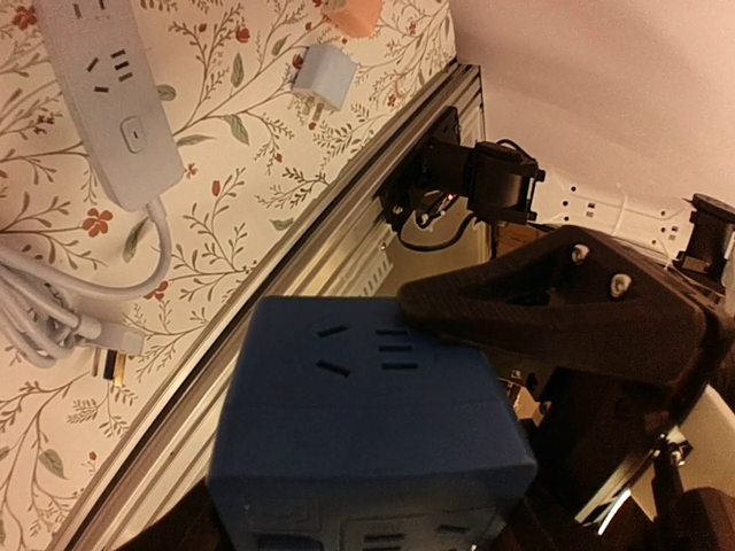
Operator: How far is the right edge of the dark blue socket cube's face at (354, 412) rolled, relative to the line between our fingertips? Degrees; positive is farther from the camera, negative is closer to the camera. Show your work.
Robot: Normal (right, down, forward): x=0.03, y=-0.87, z=-0.49
Line between the fingertips: x=1.00, y=0.00, z=0.00
Result: 2
